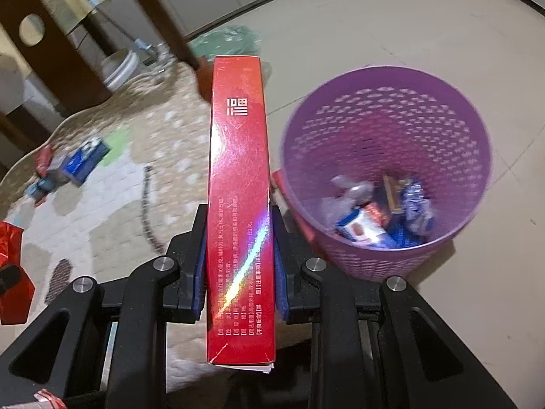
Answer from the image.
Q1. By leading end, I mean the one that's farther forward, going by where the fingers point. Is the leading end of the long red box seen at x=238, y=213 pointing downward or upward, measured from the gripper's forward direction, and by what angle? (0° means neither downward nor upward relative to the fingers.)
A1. 50 degrees up

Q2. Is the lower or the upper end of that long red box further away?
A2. upper

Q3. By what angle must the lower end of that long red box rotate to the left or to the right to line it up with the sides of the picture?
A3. turn it 1 degree left

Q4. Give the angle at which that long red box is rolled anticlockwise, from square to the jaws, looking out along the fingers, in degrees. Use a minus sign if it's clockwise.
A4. 1

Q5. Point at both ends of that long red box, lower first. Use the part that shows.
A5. x=241, y=368 and x=235, y=55

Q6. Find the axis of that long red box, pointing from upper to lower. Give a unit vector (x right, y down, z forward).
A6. (0.06, 0.98, -0.21)

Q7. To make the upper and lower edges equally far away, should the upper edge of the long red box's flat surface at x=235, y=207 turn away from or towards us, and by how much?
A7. turn it 11 degrees towards us

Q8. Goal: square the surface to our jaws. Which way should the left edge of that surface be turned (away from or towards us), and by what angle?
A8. turn it 1 degree towards us

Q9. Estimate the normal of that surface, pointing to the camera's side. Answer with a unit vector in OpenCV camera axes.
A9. (0.11, -0.21, -0.97)

